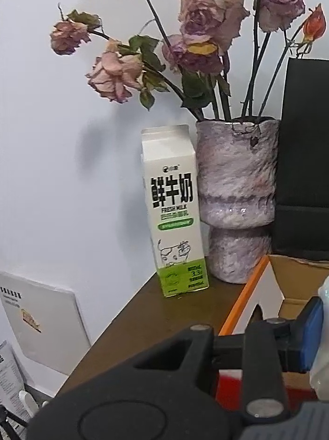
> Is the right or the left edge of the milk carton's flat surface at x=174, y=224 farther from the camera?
Right
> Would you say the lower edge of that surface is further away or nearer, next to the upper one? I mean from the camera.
Further away
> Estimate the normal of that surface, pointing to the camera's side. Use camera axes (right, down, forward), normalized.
(0.13, 0.29, -0.95)
